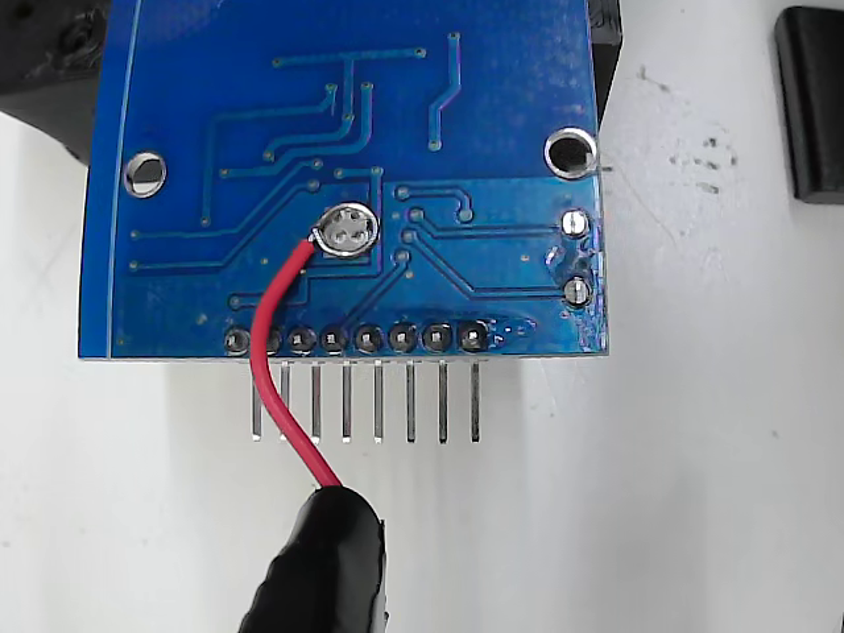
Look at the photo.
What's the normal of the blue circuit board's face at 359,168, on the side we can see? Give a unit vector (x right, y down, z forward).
x=-0.08, y=-0.10, z=-0.99

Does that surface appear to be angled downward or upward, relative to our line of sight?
Up

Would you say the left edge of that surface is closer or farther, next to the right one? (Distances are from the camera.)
Farther

